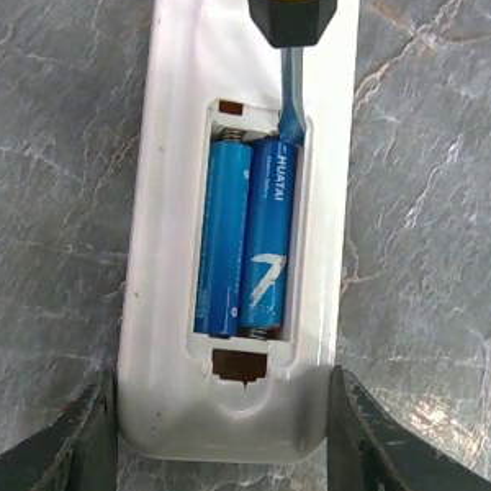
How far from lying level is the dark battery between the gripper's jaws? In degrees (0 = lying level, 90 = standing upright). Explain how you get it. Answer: Ends: upper column 232, row 130; lower column 214, row 336
Axis, lower to upper (right, down, forward): x=0.08, y=-0.99, z=0.15
Up: x=0.18, y=-0.15, z=-0.97
Result: 1 deg
